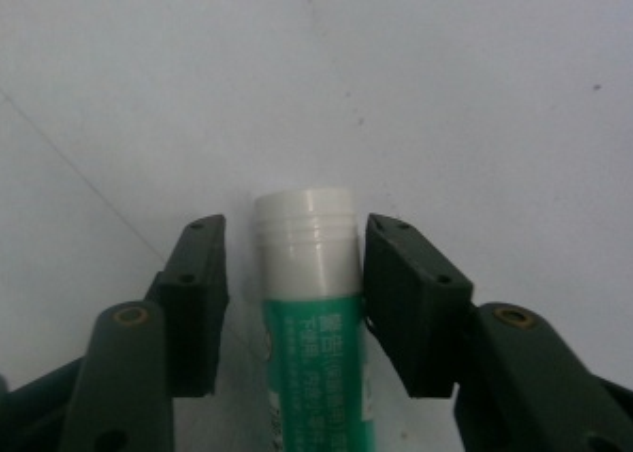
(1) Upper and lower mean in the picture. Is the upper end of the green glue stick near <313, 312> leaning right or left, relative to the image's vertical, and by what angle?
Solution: 3° left
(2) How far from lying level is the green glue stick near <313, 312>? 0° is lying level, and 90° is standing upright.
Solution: 3°
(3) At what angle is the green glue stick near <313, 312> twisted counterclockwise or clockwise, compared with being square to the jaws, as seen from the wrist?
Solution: 2° counterclockwise
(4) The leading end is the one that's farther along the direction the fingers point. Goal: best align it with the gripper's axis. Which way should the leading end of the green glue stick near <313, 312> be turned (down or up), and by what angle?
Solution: Turn it 65° down
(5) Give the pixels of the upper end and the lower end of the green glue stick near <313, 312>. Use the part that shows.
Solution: <307, 189> and <319, 451>
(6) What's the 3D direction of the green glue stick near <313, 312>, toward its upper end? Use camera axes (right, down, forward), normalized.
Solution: x=-0.05, y=-0.99, z=0.12
